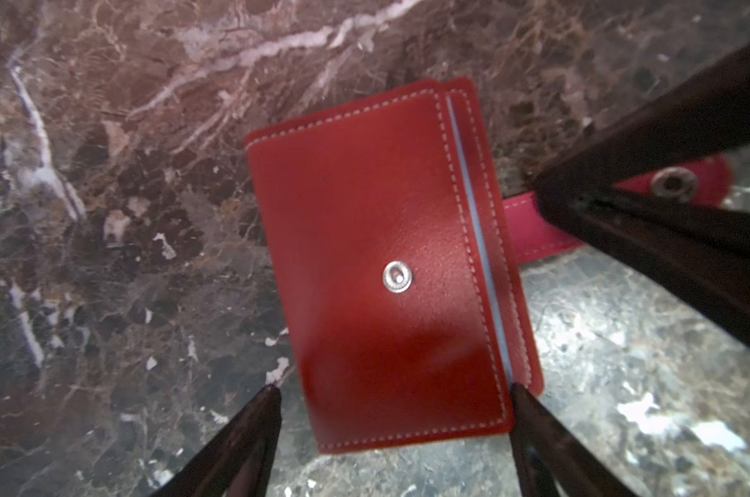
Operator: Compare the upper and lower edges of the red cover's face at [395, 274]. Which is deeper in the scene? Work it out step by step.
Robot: Normal (right, down, forward): x=-0.19, y=0.10, z=-0.98
Result: the lower edge
